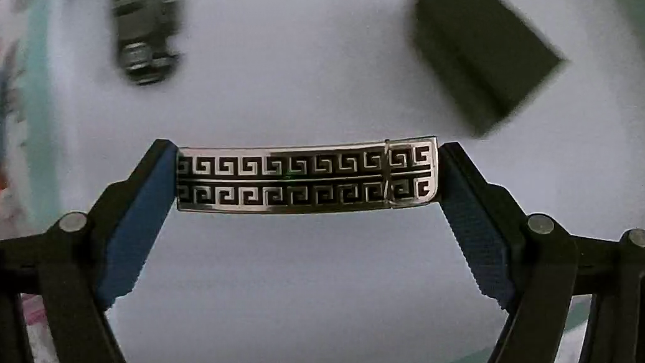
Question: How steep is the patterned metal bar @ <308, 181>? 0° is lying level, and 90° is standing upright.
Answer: 10 degrees

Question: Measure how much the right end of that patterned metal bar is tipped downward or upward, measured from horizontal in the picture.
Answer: 3 degrees up

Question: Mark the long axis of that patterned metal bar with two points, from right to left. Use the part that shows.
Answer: <439, 167> and <176, 183>

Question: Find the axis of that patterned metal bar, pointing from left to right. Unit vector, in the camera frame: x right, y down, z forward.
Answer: x=1.00, y=-0.07, z=0.01

